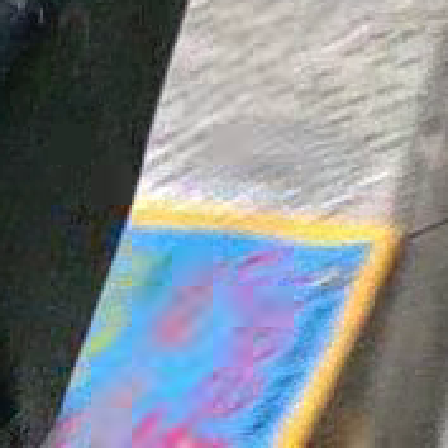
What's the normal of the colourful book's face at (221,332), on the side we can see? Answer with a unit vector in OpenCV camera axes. [-0.29, -0.70, -0.65]
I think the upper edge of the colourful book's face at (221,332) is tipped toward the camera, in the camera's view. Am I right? No
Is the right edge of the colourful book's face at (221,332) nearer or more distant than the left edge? Nearer
